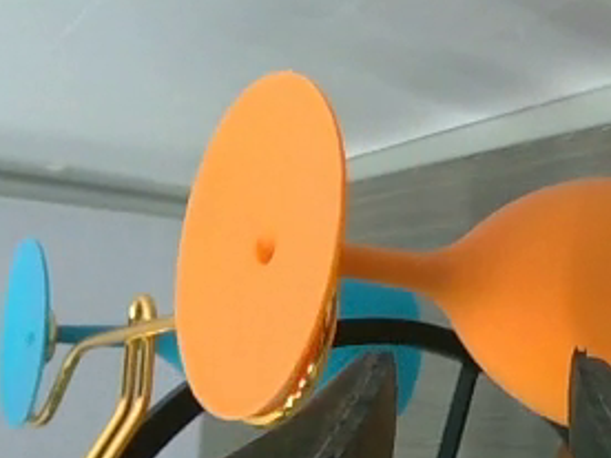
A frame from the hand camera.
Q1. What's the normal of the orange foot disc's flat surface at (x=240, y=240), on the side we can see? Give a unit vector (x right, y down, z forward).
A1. x=-0.85, y=-0.18, z=-0.50

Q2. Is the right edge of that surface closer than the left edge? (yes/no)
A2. yes

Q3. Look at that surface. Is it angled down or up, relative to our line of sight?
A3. up

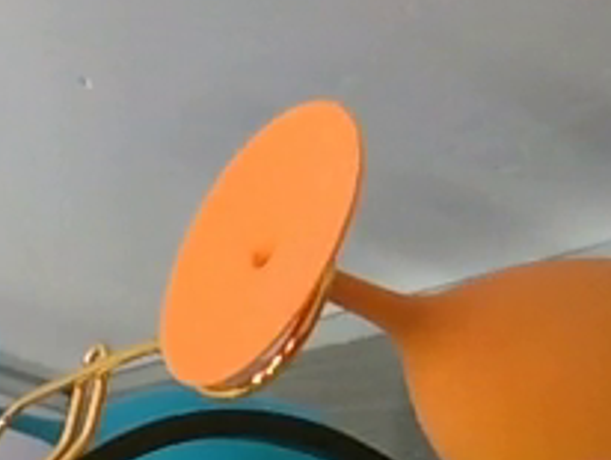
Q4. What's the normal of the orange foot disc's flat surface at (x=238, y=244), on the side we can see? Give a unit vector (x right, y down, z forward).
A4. x=-0.76, y=-0.38, z=-0.52

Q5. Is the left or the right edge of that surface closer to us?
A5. right

